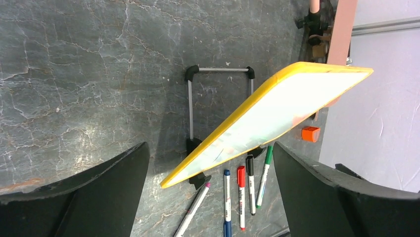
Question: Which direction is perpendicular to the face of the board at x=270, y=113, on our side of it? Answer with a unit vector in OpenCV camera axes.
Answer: x=0.48, y=0.82, z=-0.31

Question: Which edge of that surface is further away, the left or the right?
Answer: right

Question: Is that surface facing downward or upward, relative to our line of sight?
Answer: down

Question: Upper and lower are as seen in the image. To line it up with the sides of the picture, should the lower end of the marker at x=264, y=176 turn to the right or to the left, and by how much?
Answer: turn it right by 12°

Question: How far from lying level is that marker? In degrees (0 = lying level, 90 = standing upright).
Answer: 2°

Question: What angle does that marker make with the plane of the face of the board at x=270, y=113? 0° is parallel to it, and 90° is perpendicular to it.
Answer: 45°

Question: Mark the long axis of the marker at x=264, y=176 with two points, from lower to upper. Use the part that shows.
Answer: x=257, y=208 and x=271, y=145

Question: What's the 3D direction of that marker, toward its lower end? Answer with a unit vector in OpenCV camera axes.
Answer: x=-0.24, y=0.97, z=-0.11

